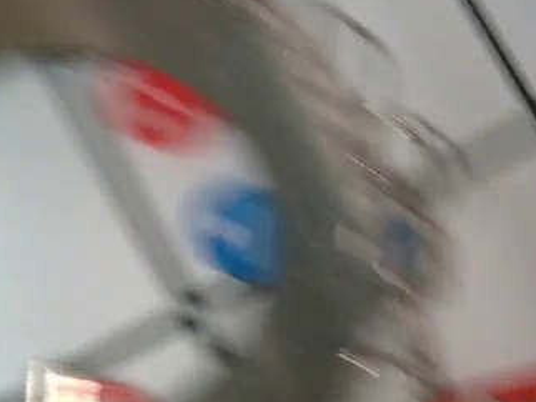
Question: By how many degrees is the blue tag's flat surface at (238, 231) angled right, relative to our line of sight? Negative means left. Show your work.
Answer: Normal (right, down, forward): (-0.03, -0.31, -0.95)
Result: -4

